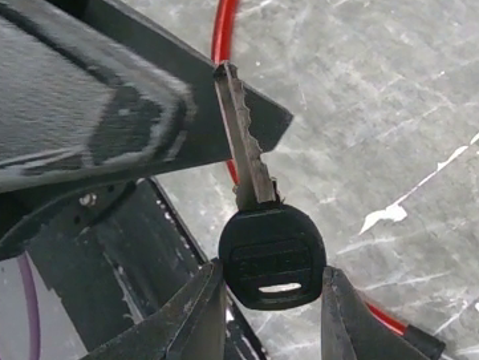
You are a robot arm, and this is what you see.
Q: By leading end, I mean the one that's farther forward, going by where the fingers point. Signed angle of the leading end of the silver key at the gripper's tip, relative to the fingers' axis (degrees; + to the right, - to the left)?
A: -19
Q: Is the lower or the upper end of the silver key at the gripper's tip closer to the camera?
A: Lower
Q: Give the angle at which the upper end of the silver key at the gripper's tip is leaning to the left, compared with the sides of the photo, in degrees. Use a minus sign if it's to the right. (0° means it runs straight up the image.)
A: 16
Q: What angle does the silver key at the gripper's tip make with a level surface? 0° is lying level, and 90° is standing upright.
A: 9°
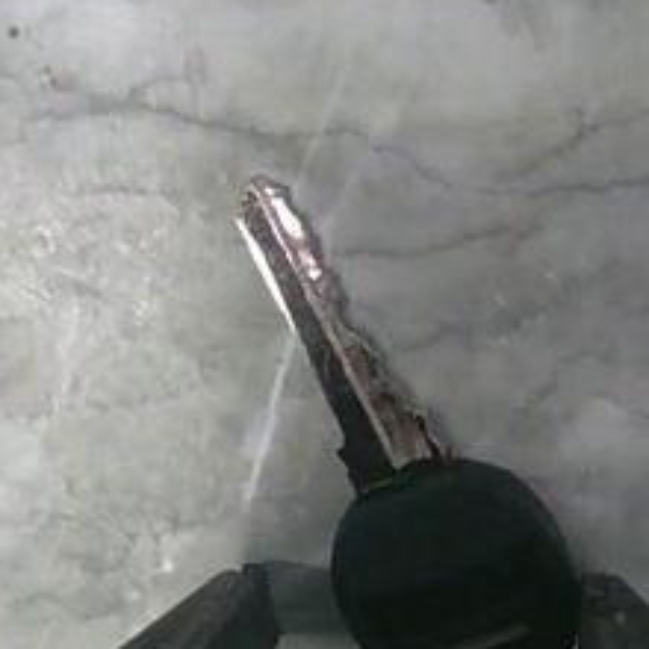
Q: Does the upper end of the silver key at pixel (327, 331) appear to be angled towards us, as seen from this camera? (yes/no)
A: Yes
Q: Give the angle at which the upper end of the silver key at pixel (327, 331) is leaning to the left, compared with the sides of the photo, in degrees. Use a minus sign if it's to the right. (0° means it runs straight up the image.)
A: 28
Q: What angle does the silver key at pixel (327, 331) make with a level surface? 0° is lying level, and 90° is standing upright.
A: 2°
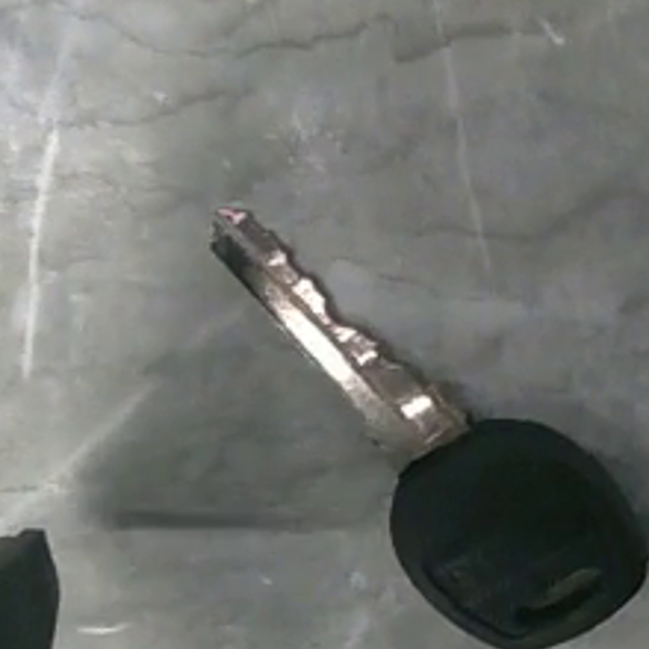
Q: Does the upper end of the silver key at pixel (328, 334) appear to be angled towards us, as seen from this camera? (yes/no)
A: Yes
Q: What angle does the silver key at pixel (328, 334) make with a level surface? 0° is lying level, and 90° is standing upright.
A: 1°
